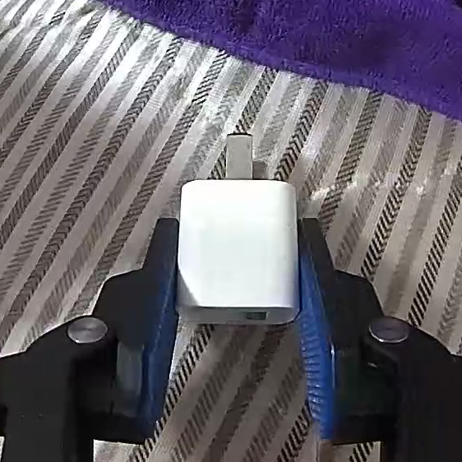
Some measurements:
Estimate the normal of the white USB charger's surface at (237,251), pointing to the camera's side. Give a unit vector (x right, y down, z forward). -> x=0.00, y=-0.29, z=-0.96
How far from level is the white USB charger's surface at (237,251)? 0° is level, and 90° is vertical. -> 4°
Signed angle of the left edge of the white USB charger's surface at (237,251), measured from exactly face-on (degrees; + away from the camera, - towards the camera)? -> -1
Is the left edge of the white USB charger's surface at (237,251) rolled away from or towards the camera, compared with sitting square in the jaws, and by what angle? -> 0°
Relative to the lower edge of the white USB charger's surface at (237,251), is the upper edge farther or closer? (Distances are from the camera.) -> farther
